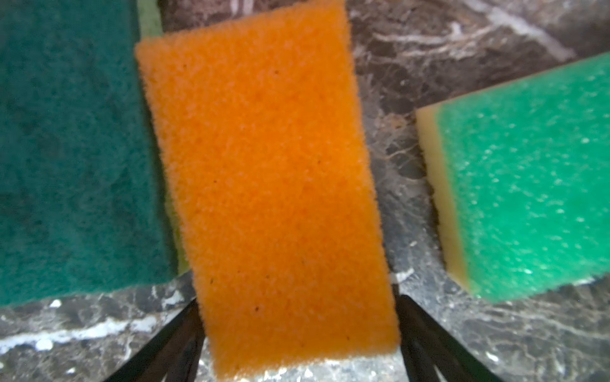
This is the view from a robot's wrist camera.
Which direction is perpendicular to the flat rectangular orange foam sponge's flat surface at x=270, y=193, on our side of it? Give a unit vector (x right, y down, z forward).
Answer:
x=0.01, y=0.12, z=-0.99
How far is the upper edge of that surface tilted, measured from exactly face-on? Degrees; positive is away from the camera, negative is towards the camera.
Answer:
-7
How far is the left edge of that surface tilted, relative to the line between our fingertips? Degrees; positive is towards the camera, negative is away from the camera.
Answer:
-2
